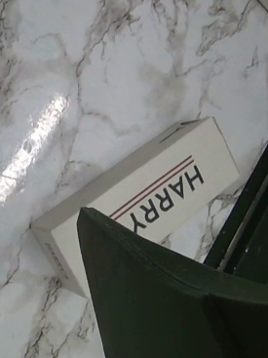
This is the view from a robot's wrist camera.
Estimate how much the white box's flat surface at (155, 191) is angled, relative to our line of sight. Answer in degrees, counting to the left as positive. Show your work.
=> Normal (right, down, forward): [0.61, -0.01, -0.79]
Result: -41
